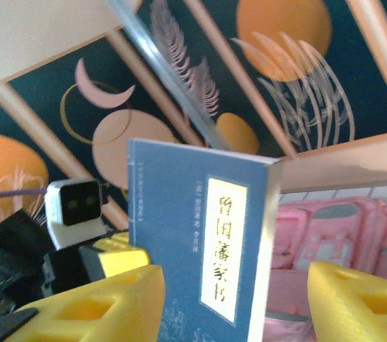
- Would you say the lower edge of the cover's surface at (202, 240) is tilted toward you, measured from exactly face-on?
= nope
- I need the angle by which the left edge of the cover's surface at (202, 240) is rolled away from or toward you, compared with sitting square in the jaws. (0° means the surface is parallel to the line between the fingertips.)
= 37° away
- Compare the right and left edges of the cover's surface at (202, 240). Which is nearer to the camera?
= right
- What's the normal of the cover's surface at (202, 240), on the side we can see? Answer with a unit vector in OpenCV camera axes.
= (-0.69, 0.12, -0.71)
